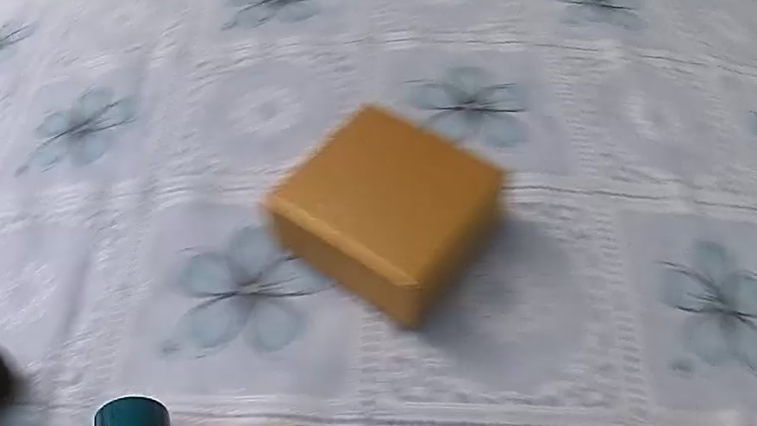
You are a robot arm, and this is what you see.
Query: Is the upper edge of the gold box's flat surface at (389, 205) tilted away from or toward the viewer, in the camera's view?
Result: Away.
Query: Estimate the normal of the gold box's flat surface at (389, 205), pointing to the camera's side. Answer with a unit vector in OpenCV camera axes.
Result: (-0.02, -0.63, -0.78)
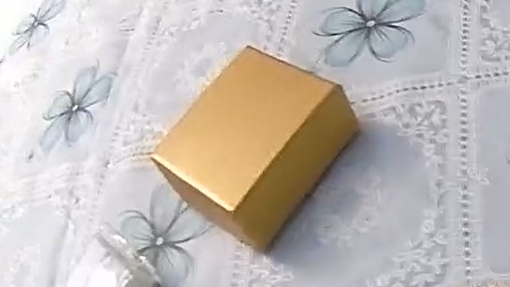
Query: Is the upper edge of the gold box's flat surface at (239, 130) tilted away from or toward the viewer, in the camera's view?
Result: Away.
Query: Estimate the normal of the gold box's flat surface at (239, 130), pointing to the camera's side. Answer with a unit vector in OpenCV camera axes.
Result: (-0.45, -0.62, -0.64)
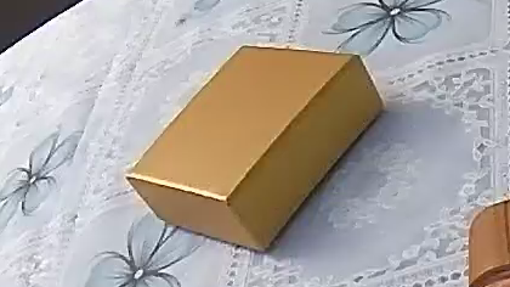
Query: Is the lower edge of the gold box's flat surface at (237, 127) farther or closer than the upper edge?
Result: Closer.
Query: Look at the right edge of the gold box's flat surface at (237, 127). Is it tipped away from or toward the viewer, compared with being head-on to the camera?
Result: Toward.
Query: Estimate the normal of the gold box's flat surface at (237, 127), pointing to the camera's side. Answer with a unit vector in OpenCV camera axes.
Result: (-0.50, -0.69, -0.53)
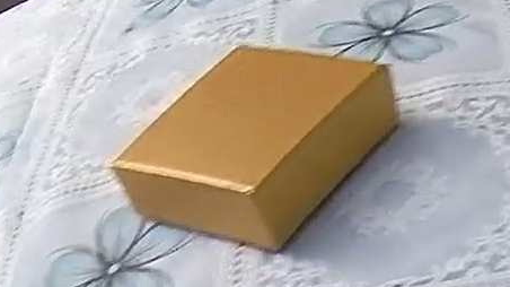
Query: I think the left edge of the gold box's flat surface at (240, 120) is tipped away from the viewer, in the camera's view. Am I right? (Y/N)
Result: Y
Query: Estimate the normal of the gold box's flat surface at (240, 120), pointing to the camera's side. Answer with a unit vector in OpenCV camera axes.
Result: (-0.32, -0.75, -0.58)
